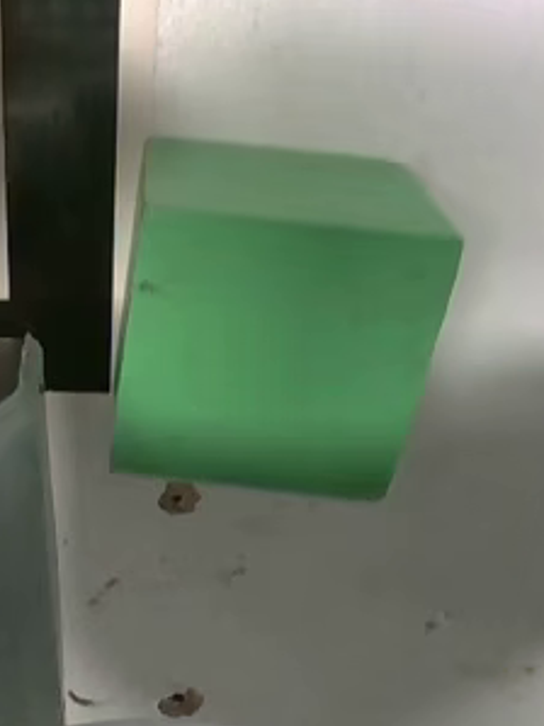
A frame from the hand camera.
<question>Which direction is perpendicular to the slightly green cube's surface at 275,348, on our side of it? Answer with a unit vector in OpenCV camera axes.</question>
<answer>(0.08, 0.42, -0.90)</answer>
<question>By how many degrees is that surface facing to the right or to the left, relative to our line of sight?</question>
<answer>to the right by 5 degrees</answer>
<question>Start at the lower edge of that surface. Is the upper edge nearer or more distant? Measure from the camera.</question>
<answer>nearer</answer>
